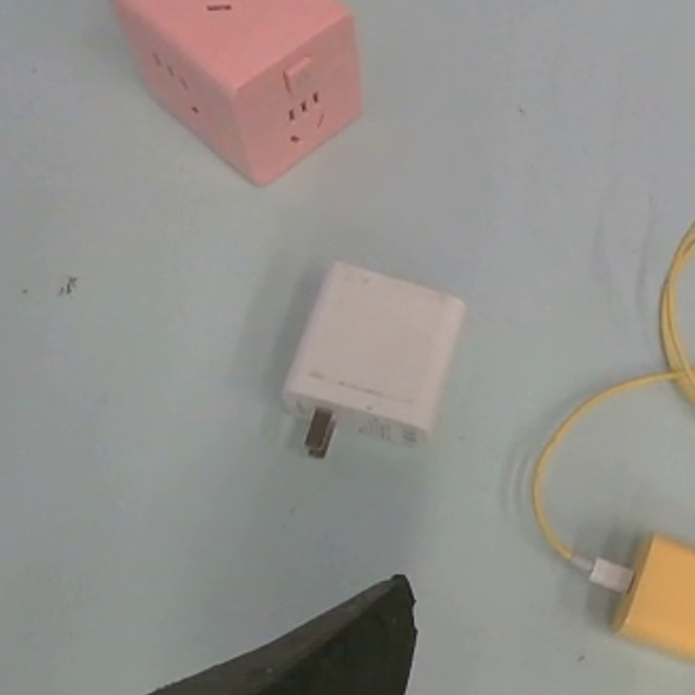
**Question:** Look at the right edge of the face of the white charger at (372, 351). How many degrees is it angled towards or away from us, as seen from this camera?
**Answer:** 2° towards us

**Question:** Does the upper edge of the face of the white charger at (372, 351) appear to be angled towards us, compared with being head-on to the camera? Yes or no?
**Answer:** No

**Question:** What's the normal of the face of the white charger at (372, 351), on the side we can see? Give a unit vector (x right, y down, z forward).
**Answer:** [-0.05, -0.41, -0.91]

